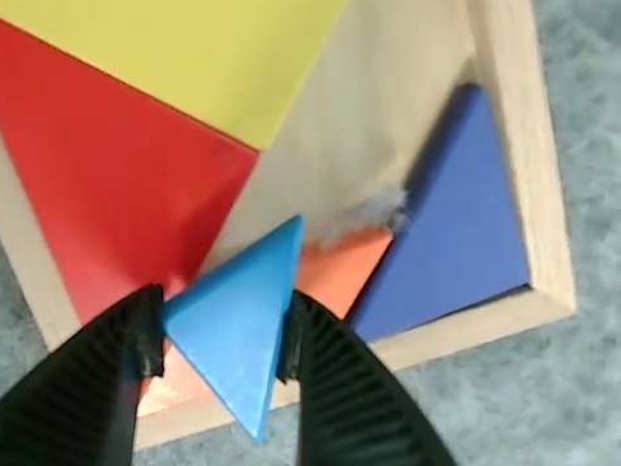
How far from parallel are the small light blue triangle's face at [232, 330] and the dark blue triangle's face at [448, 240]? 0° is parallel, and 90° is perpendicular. 15°.
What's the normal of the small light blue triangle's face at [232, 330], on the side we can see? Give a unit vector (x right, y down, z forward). x=0.14, y=0.07, z=-0.99
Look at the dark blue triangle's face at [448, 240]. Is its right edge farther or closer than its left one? Farther.
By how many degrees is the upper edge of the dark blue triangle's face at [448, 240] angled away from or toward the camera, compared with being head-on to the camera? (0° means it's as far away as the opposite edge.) 20° toward the camera.
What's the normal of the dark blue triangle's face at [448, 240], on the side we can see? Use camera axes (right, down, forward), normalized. x=0.23, y=0.30, z=-0.93
